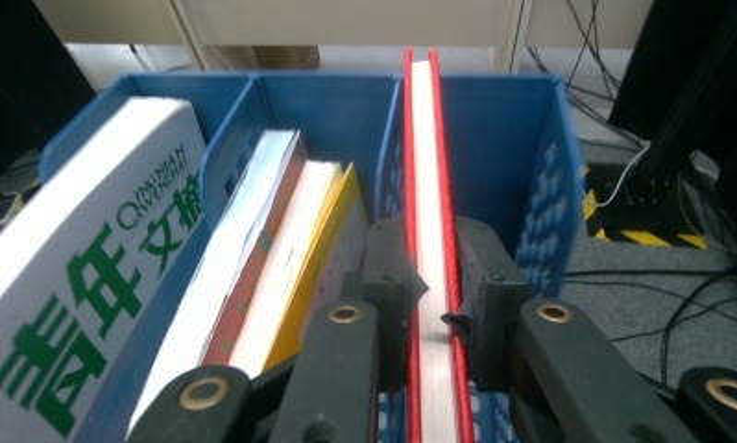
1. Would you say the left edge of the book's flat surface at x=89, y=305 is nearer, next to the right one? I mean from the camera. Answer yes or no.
yes
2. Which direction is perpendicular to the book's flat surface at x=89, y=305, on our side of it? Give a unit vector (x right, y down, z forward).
x=0.98, y=0.04, z=-0.19
